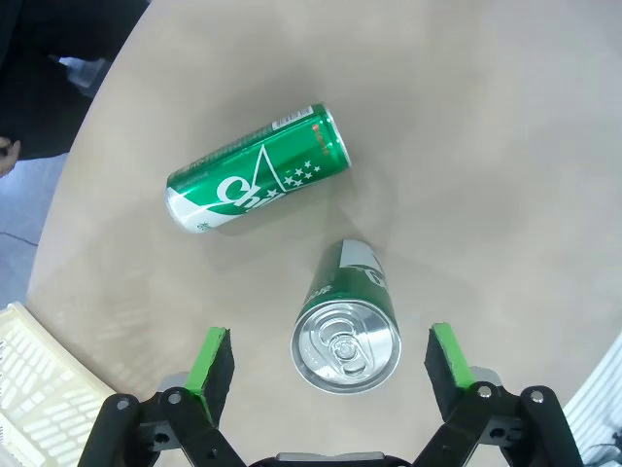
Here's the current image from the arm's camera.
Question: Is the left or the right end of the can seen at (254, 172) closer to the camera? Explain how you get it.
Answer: Ends: right (339, 131); left (171, 215)
Axis, left to right (right, down, forward): [0.90, -0.40, -0.14]
Result: right

